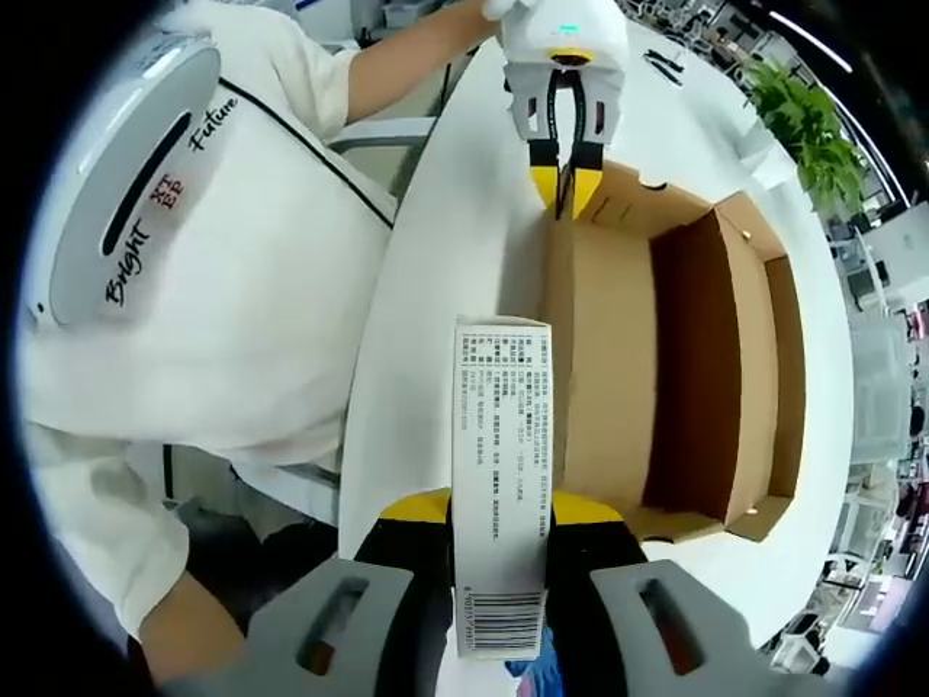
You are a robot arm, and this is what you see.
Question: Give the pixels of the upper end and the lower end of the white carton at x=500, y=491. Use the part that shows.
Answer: x=505, y=318 and x=492, y=659

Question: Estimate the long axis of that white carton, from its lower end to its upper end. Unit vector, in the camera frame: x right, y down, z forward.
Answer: [0.05, -0.98, 0.20]

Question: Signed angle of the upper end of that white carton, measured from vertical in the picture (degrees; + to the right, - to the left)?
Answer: 2

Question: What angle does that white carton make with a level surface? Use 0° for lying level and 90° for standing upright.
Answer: 0 degrees.

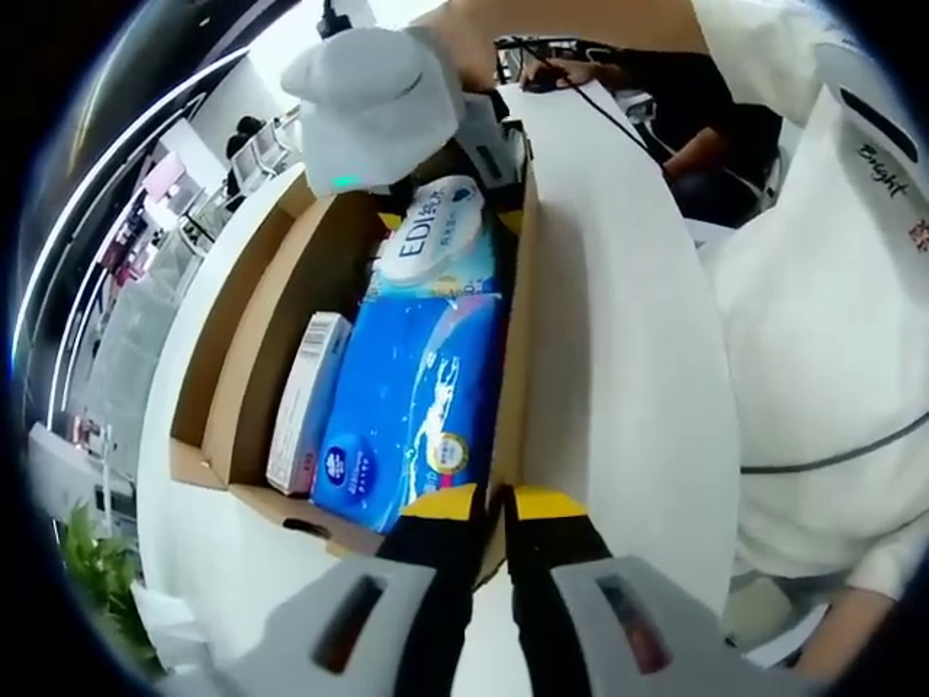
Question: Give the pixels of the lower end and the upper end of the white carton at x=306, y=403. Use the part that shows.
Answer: x=289, y=495 and x=332, y=312

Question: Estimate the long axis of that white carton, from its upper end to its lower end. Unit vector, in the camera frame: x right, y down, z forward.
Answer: [-0.15, 0.92, -0.36]

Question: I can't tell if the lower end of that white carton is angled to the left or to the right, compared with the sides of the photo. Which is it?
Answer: Left.

